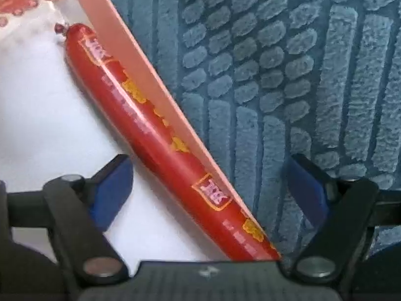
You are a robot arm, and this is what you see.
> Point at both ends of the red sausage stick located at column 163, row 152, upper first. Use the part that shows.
column 66, row 29 and column 269, row 267
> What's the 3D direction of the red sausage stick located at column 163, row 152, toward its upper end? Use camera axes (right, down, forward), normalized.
(-0.65, -0.76, -0.07)
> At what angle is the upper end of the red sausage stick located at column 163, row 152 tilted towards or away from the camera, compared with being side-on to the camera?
towards by 1°
